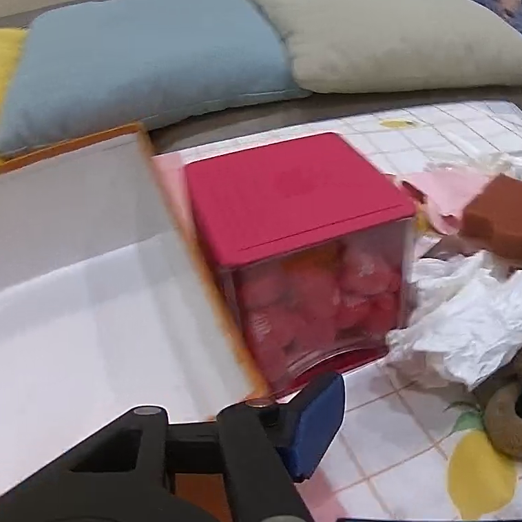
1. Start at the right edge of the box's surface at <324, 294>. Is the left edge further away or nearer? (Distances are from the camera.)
Nearer.
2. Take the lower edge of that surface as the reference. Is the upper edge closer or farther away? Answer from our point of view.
Closer.
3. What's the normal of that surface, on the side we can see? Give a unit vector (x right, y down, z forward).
x=0.33, y=0.53, z=-0.78
